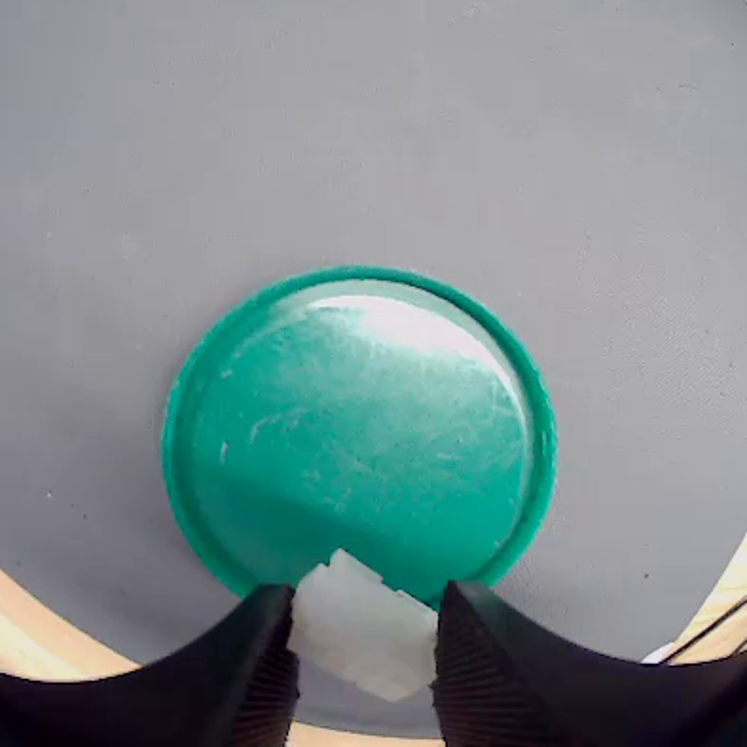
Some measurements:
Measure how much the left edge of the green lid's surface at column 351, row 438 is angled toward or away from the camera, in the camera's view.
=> 1° toward
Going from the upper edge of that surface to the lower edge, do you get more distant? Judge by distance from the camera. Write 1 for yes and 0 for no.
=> 1
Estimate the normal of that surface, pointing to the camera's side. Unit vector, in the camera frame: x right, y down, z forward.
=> x=0.06, y=0.14, z=-0.99
